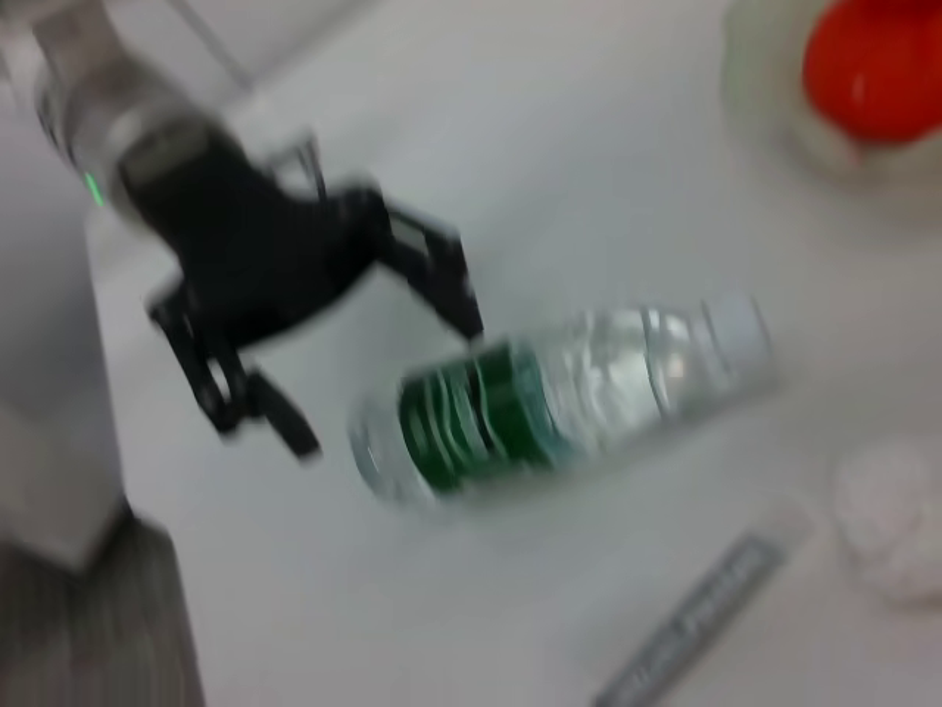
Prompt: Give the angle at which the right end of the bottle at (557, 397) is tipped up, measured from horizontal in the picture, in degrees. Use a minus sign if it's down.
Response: 18

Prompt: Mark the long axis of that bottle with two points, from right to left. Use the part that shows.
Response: (766, 331) and (356, 461)

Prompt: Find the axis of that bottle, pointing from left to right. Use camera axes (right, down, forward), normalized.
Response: [0.94, -0.31, -0.16]

